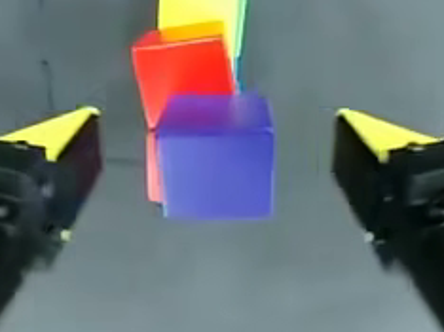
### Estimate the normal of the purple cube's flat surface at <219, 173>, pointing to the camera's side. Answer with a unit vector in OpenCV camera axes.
[-0.02, 0.56, -0.83]

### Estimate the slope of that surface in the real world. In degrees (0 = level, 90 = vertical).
4 degrees

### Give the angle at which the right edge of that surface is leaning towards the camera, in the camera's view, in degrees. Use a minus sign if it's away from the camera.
2

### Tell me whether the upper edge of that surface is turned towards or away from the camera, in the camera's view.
towards the camera

